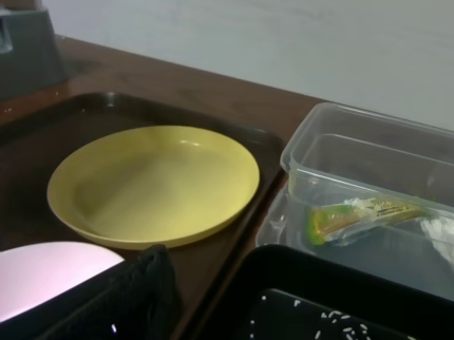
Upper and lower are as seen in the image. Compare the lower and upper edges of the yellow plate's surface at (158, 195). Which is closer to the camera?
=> lower
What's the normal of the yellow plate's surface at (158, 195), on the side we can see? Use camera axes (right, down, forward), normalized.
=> x=0.00, y=-0.80, z=-0.60
